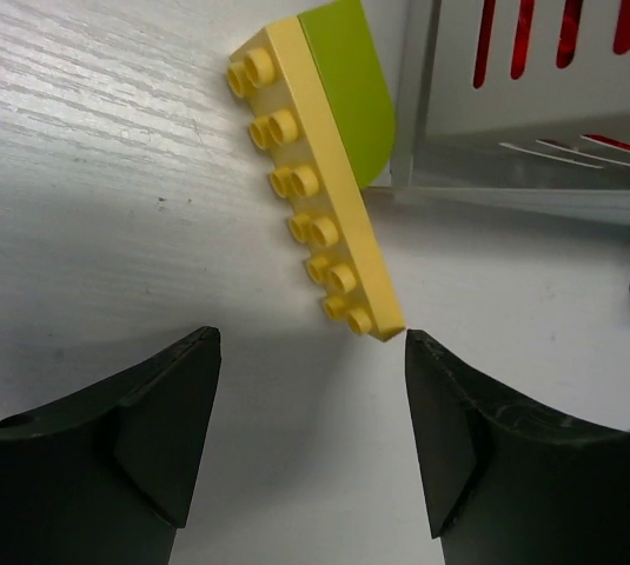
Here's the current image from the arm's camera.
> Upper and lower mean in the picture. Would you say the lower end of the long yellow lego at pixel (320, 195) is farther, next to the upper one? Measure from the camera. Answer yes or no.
yes
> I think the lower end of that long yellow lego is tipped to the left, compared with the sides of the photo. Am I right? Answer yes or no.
no
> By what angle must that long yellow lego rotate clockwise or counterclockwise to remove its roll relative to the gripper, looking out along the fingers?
turn it 21° CW
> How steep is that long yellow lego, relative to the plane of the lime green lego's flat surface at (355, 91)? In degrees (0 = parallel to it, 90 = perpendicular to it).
0°
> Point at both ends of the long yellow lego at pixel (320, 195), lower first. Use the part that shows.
(374, 344) and (259, 29)
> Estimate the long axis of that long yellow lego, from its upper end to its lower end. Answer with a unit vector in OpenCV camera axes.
x=0.34, y=0.86, z=0.37
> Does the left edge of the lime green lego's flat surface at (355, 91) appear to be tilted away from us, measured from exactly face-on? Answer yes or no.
no
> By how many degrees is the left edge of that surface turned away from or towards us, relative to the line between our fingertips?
28° towards
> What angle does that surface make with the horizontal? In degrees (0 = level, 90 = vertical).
1°
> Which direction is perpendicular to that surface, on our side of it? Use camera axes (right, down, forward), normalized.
x=0.43, y=0.20, z=-0.88
